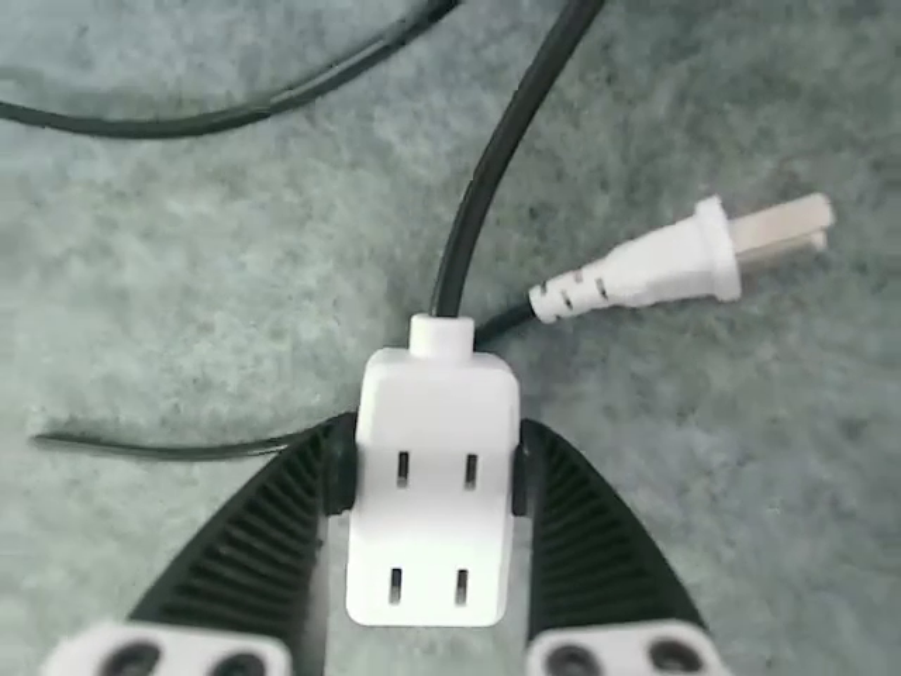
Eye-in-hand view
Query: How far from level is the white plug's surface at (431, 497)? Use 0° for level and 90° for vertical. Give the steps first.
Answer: Normal (right, down, forward): (0.00, 0.13, -0.99)
Up: (-0.15, 0.20, -0.97)
Result: 9°
